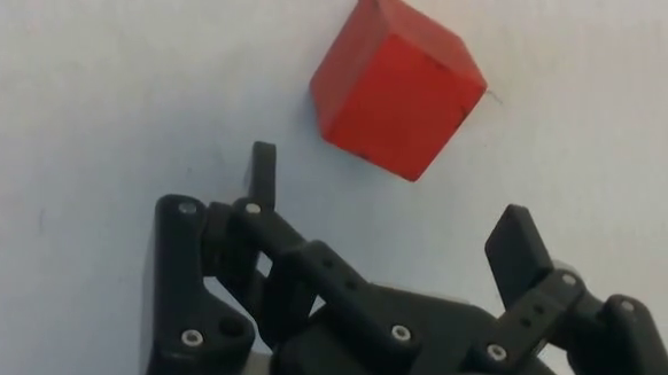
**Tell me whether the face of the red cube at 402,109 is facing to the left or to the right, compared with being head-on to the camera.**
right

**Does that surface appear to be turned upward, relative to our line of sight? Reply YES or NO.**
NO

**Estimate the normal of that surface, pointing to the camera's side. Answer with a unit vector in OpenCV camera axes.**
(0.07, 0.64, -0.76)

